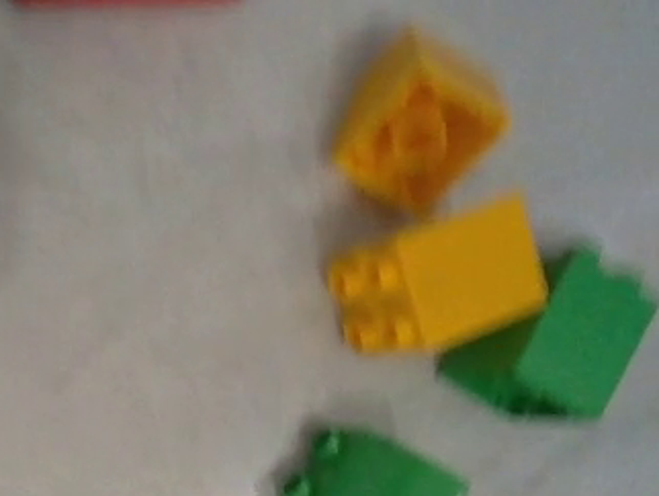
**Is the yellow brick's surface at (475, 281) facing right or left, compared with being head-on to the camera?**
right

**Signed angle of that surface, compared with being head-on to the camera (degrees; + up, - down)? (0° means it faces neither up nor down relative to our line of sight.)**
6

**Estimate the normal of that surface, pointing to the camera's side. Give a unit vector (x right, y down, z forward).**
[0.49, -0.14, -0.86]

